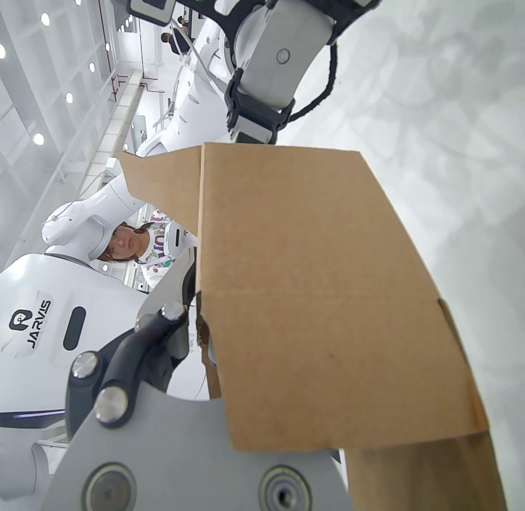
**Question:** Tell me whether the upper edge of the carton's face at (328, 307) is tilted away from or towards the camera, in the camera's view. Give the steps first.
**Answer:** Normal (right, down, forward): [0.22, -0.51, -0.83]
Result: away from the camera

